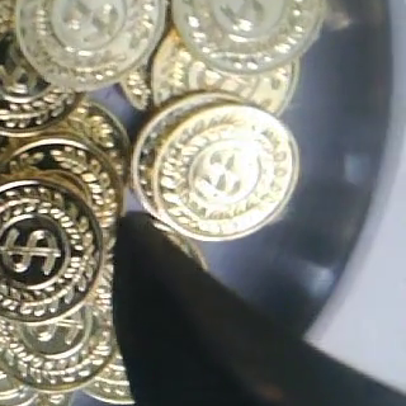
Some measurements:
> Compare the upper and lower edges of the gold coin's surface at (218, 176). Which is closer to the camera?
Upper.
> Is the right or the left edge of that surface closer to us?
Left.
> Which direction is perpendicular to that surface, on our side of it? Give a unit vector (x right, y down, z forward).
[0.35, 0.35, -0.87]
